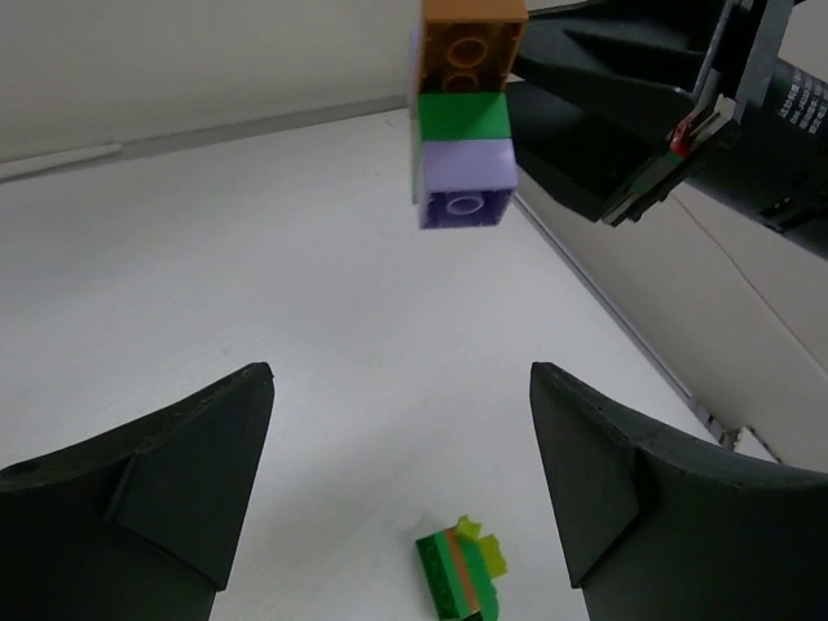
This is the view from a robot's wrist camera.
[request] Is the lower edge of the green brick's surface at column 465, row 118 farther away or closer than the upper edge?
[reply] Closer
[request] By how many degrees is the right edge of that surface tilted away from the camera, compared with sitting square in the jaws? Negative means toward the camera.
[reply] 1
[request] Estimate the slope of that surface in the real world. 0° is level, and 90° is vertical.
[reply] 35 deg
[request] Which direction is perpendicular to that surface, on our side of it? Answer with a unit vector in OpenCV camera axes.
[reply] x=0.00, y=-0.23, z=-0.97
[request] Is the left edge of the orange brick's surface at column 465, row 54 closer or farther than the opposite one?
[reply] Closer
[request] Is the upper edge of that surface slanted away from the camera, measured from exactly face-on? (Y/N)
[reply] N
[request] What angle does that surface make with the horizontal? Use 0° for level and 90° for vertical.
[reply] 77 deg
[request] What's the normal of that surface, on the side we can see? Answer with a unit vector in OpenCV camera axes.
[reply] x=0.07, y=0.95, z=-0.31
